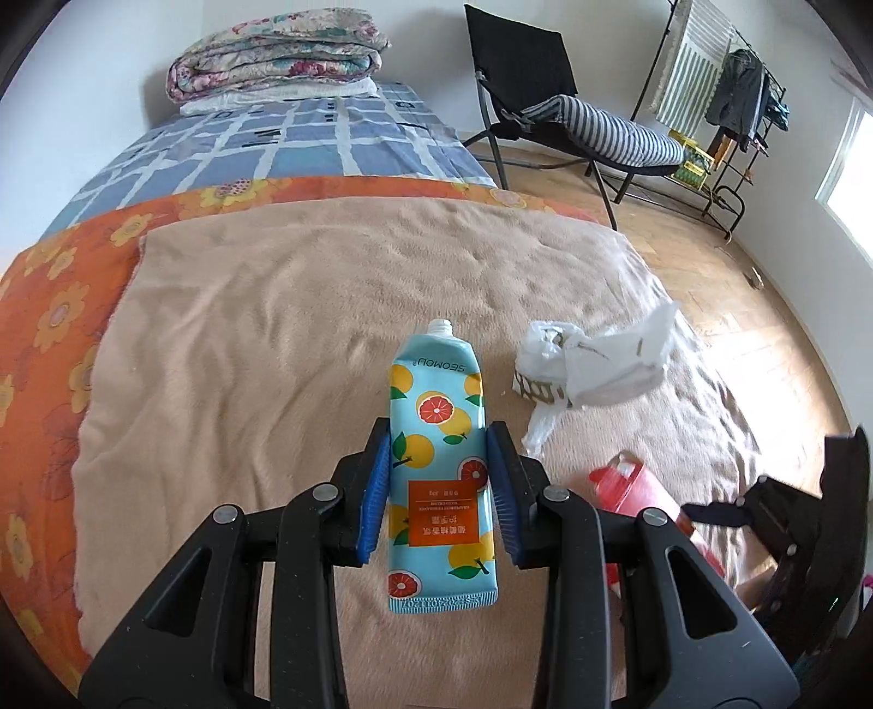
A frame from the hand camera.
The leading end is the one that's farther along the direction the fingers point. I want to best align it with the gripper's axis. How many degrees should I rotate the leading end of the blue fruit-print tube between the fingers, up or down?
turn it 49 degrees down
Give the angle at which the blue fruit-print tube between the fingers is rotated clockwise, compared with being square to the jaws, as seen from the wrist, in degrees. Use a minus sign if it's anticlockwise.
-2
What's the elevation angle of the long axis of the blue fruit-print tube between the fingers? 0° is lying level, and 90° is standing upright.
10 degrees
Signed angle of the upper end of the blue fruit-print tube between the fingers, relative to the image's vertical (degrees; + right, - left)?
-2
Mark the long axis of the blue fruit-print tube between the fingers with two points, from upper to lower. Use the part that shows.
435,319 and 445,613
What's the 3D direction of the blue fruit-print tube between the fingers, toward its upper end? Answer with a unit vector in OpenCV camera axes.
x=-0.03, y=-0.91, z=0.41
